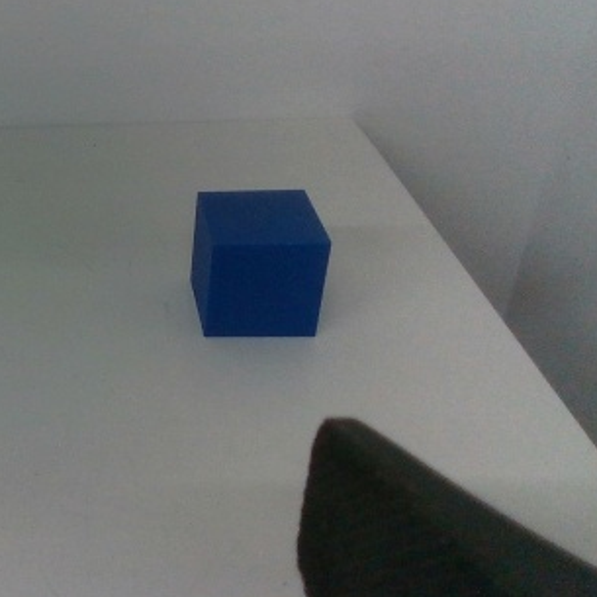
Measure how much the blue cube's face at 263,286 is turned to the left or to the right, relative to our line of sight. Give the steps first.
Normal (right, down, forward): x=0.20, y=0.62, z=-0.76
Result: to the right by 13°
